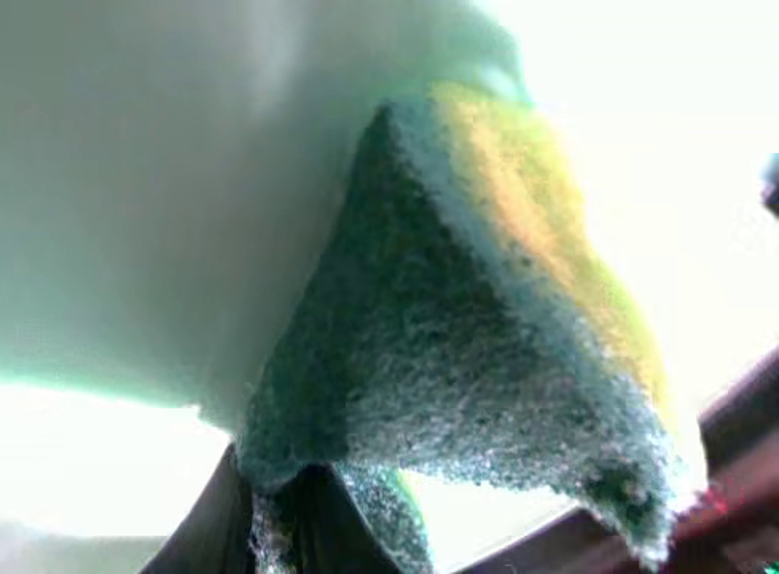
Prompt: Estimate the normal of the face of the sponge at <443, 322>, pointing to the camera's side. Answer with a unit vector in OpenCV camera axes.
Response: x=0.12, y=0.35, z=-0.93

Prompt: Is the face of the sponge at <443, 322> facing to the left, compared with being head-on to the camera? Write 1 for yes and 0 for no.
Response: 0

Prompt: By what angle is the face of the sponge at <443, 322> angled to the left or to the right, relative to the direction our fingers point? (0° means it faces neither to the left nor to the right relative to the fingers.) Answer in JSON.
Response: {"direction": "left", "degrees": 5}

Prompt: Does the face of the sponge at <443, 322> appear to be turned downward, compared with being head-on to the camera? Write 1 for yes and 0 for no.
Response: 1

